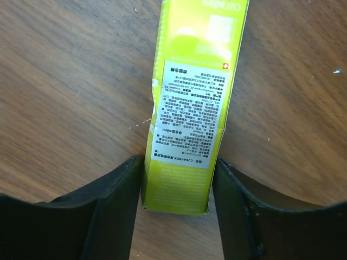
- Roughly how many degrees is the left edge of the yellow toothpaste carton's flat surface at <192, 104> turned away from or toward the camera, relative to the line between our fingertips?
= 0°
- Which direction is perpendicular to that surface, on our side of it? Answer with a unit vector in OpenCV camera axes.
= x=-0.03, y=0.22, z=-0.97
